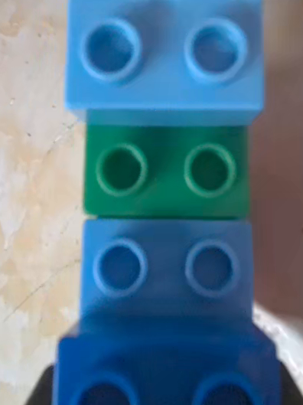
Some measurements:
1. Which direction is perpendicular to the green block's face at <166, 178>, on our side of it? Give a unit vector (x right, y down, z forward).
(-0.06, -0.04, -1.00)
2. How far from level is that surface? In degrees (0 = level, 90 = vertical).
36°
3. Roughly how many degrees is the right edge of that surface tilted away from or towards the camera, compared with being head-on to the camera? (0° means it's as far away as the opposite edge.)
Towards the camera by 2°
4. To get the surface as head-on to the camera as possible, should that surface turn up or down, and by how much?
Turn it down by 5°
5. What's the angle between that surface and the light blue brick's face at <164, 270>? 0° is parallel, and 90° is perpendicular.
4°
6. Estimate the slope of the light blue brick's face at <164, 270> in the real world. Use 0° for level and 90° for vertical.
39°
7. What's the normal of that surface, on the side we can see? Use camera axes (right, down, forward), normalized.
(-0.02, -0.09, -1.00)
